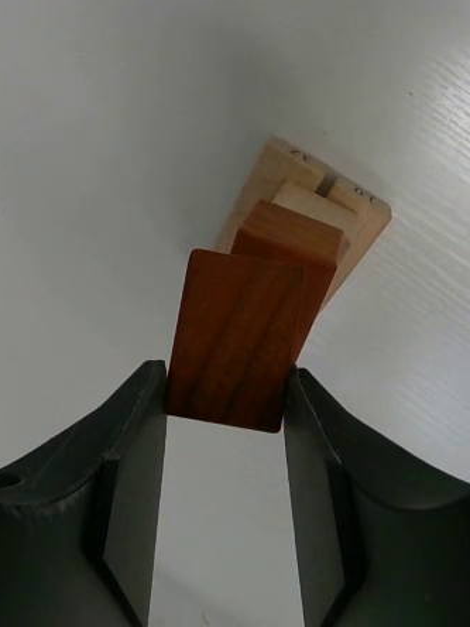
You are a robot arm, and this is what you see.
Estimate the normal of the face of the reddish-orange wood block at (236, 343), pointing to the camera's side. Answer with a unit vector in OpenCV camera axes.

(-0.02, -0.04, -1.00)

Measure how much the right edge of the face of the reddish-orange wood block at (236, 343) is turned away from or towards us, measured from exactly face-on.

towards by 1°

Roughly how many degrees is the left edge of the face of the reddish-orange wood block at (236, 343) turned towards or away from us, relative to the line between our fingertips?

away by 2°

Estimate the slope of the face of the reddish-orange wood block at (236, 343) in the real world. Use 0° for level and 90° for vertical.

34°

